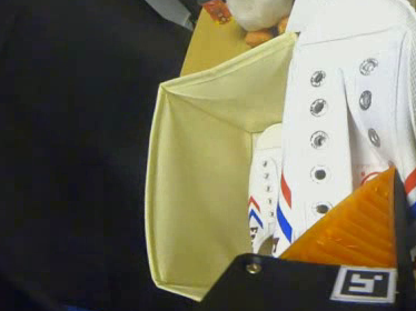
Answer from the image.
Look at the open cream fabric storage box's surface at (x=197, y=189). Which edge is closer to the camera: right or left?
Left
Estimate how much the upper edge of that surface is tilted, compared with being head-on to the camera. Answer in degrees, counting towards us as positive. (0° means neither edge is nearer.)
-2
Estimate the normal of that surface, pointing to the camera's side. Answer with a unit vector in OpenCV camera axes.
x=0.64, y=-0.10, z=-0.76
